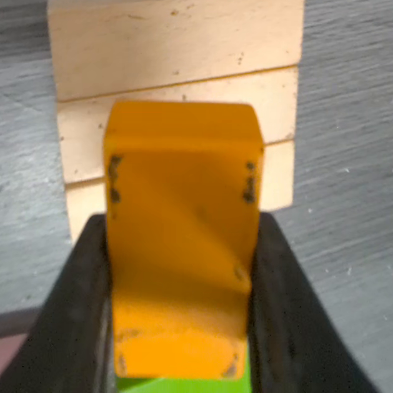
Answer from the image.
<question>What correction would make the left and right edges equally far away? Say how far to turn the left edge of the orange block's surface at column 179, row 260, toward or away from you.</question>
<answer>Turn it toward me by 3 degrees</answer>
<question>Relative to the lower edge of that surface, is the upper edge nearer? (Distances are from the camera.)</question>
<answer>Yes</answer>
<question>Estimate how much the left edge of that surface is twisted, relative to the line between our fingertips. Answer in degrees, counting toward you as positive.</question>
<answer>-3</answer>
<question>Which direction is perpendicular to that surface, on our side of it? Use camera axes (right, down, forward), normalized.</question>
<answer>(0.00, 0.62, -0.79)</answer>
